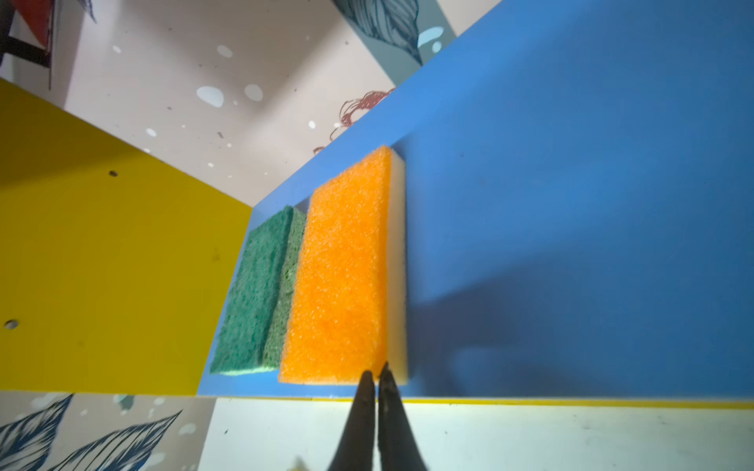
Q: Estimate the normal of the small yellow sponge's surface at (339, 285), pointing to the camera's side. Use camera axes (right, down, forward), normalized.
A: [-0.65, -0.37, -0.67]
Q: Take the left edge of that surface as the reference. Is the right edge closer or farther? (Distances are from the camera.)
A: Closer.
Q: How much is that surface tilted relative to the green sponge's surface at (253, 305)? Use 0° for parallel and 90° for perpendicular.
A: 1°.
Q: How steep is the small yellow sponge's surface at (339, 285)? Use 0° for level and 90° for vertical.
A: 1°.
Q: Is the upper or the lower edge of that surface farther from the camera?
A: Upper.
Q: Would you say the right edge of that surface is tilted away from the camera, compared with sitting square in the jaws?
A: No.
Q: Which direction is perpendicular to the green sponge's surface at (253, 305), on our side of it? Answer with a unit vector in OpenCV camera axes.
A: [-0.64, -0.39, -0.66]
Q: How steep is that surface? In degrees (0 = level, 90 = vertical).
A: 1°.
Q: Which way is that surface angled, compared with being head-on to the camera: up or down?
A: Up.
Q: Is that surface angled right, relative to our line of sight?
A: No.
